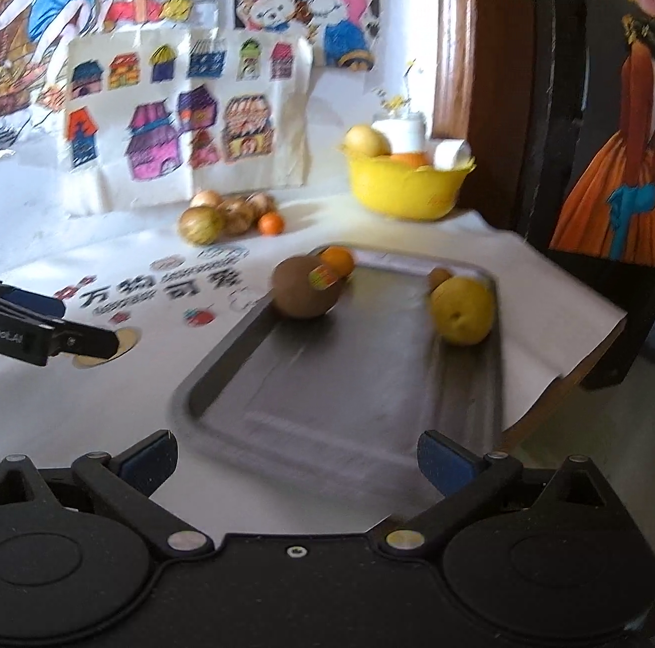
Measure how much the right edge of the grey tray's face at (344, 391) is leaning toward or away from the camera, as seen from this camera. away by 7°
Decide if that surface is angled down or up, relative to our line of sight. up
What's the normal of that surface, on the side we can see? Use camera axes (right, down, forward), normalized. x=0.05, y=-0.81, z=-0.59
